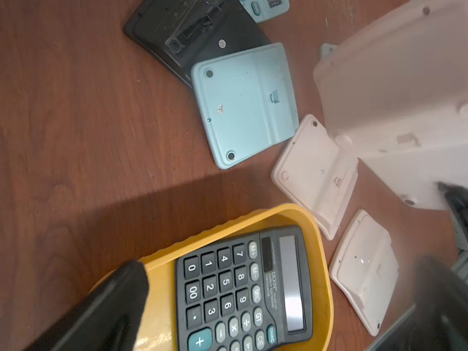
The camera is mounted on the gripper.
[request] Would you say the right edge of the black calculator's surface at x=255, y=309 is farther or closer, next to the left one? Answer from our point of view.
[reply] Farther.
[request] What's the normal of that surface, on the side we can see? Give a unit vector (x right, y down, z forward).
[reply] x=0.37, y=0.02, z=-0.93
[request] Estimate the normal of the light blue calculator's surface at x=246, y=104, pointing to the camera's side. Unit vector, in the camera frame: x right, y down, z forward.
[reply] x=0.38, y=0.23, z=-0.90
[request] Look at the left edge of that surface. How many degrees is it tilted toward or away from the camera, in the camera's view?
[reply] Toward by 24 degrees.
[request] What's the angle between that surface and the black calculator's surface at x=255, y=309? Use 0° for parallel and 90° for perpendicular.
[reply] 12 degrees.
